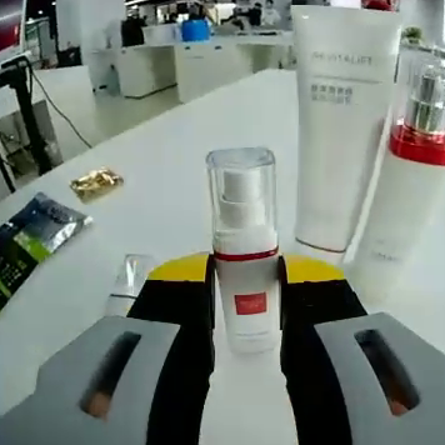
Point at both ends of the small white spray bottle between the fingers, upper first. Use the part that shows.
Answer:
<238, 147> and <257, 353>
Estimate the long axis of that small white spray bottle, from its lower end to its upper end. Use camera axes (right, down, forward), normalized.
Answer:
x=-0.10, y=-0.89, z=-0.44
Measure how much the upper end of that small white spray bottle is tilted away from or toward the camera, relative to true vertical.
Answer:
16° away
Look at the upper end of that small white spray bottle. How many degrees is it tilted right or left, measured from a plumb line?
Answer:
2° left
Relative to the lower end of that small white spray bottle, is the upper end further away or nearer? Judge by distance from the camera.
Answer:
nearer
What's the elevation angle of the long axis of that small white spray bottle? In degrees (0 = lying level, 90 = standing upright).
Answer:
74°
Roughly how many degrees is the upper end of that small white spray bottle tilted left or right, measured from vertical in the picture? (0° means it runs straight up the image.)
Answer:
5° left
